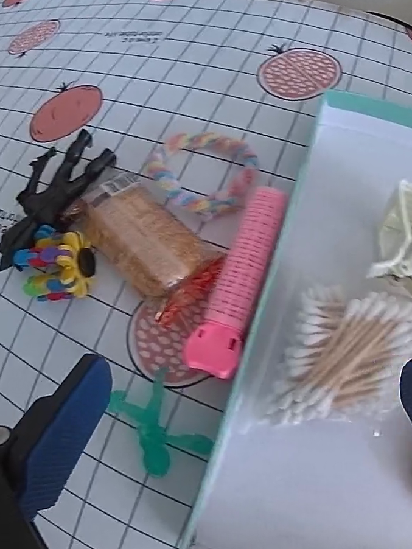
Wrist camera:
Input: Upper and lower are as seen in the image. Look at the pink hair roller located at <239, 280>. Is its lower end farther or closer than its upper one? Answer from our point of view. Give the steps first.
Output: Ends: lower <206, 374>; upper <272, 187>
Axis, upper to lower (right, down, forward): x=-0.35, y=0.89, z=-0.28
Result: Closer.
